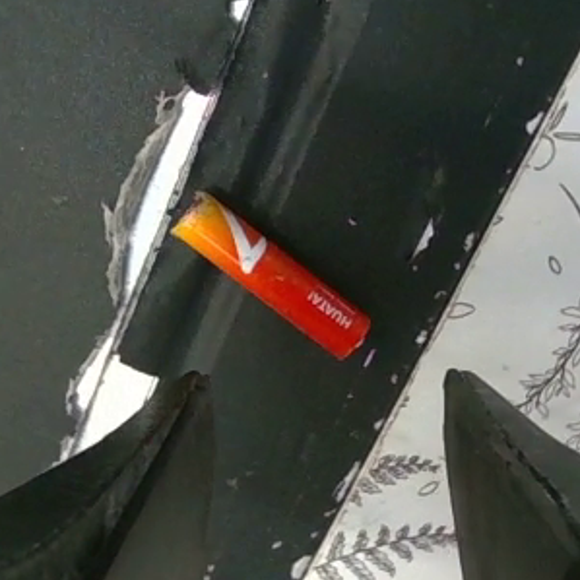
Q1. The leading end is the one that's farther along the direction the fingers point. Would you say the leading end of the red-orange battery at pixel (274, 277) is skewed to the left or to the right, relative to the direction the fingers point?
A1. to the left

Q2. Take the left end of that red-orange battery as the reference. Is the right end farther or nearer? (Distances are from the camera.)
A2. farther

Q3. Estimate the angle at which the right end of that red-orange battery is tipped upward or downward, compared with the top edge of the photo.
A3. downward by 39°

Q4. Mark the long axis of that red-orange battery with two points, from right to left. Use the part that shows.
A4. (359, 345) and (188, 208)

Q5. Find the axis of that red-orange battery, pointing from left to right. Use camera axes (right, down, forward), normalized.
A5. [0.76, 0.61, 0.20]

